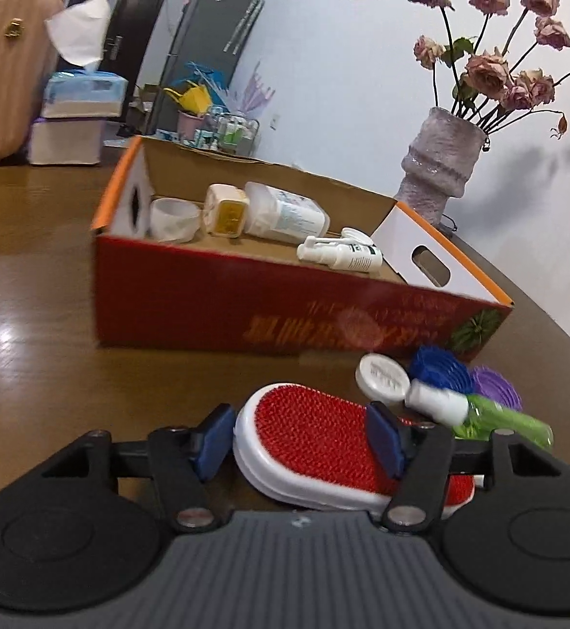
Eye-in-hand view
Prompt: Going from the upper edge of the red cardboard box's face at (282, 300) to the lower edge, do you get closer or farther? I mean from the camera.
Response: farther

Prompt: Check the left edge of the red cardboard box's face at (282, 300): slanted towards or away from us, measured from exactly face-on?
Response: towards us

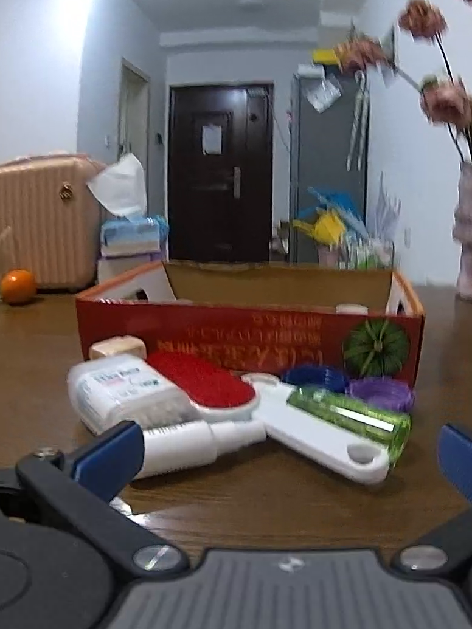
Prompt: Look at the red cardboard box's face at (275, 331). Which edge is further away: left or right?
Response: the left edge

